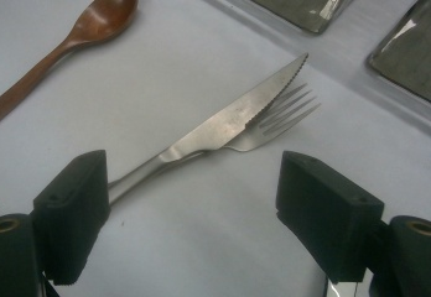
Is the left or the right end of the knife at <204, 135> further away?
Right
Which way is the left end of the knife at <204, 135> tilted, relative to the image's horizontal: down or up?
Down
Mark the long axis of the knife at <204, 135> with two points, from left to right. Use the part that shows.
<107, 198> and <314, 64>
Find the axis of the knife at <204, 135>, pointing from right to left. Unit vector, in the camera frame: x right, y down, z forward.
(-0.81, 0.54, -0.22)
